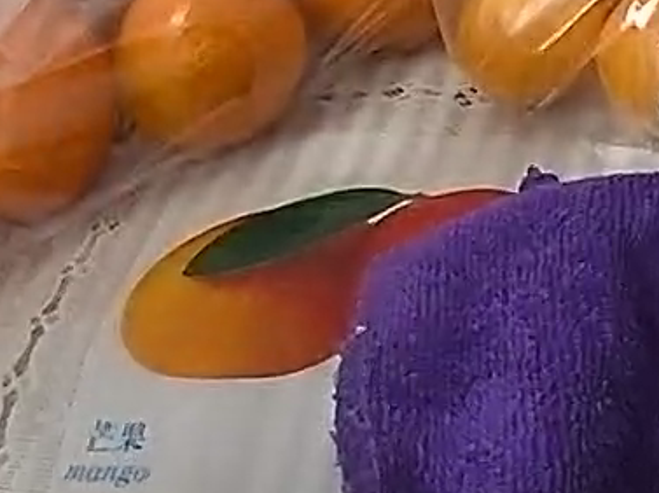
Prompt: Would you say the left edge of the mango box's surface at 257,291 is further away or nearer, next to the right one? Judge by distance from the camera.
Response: further away

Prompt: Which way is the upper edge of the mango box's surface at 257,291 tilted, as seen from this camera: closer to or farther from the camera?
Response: farther

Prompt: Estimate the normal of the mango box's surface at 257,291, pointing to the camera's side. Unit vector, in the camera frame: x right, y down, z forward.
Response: (-0.17, -0.71, -0.69)

